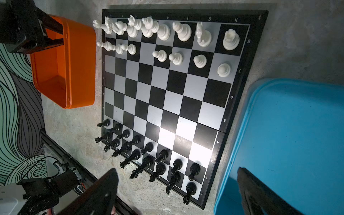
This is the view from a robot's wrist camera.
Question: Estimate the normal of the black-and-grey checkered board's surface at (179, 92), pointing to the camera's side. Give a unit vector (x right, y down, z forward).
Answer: (-0.48, 0.19, -0.86)

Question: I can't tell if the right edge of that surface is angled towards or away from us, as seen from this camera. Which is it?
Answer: Towards us.

